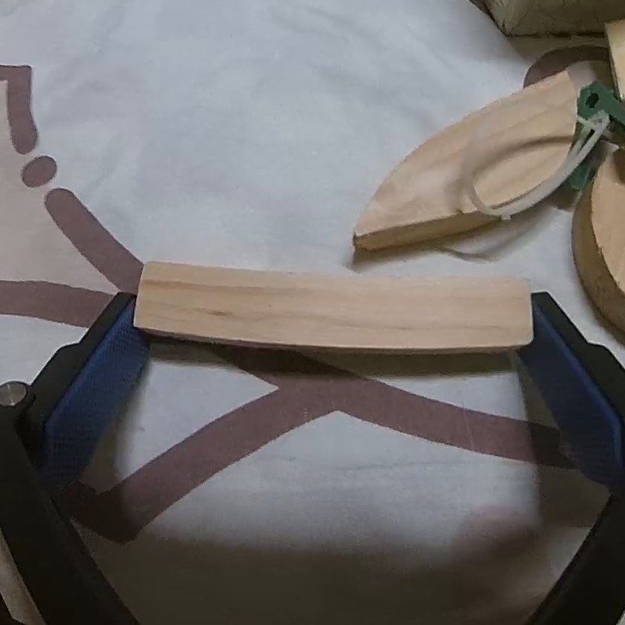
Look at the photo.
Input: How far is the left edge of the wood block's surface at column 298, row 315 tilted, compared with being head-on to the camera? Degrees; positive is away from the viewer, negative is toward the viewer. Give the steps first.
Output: Normal (right, down, forward): (-0.05, -0.20, -0.98)
Result: 5
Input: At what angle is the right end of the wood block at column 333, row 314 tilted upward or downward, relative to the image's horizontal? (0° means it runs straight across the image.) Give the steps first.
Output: Ends: right column 531, row 313; left column 136, row 296
Result: 2° down
